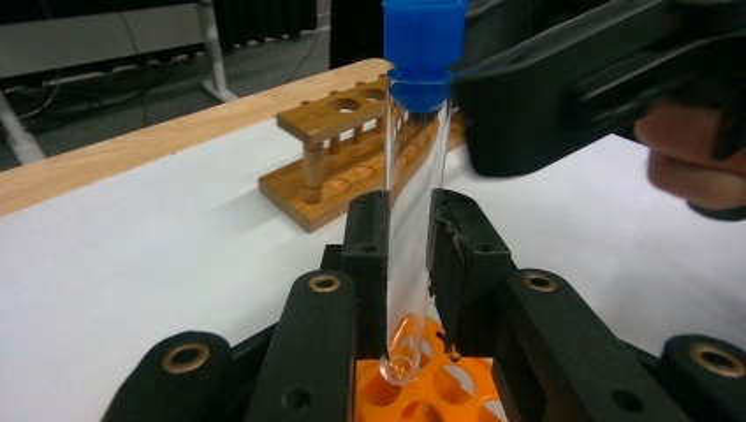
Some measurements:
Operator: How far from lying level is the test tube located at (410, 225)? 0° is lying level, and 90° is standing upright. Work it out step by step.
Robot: Ends: upper (418, 69); lower (400, 383)
Axis, lower to upper (right, down, forward): [0.00, -0.88, -0.48]
Up: [0.09, -0.75, -0.66]
Result: 77°.
